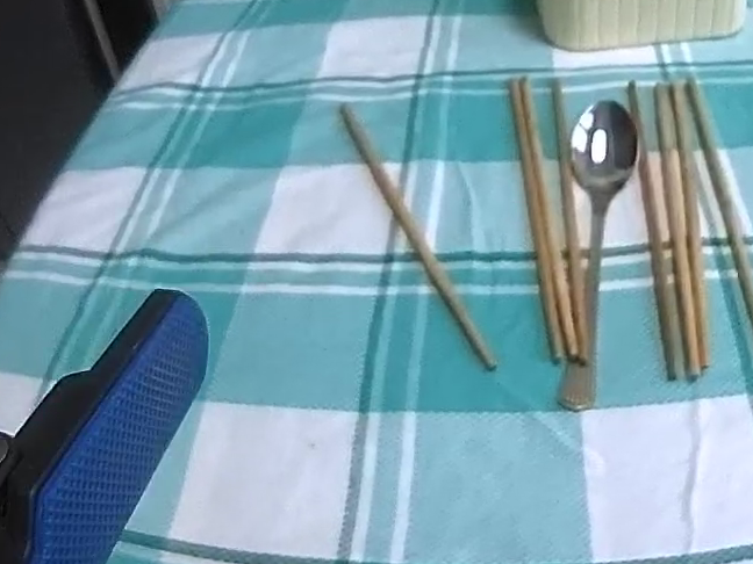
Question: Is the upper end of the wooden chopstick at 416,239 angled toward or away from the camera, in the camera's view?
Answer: Away.

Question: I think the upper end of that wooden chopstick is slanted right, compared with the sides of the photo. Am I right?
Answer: Nope.

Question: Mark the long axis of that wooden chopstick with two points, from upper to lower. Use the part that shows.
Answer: 342,105 and 493,369

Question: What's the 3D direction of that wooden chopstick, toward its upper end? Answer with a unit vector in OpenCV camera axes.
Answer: [-0.32, -0.68, 0.66]

